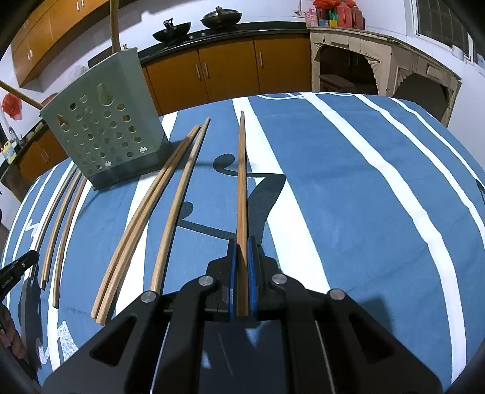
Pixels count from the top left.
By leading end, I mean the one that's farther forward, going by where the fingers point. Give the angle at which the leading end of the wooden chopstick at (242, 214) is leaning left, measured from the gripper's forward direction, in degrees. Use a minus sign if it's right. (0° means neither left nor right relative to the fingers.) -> 0
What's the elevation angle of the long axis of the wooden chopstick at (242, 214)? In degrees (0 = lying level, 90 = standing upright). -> 0°
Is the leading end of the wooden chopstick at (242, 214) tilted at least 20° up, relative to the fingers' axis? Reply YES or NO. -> YES
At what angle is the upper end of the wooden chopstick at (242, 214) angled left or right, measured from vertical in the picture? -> 0°
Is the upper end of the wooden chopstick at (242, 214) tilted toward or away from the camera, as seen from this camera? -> away
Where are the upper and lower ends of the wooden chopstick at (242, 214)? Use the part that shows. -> (242, 111) and (242, 316)
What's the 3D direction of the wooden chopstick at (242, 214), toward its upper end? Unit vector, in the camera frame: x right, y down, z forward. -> [0.00, -0.76, 0.65]
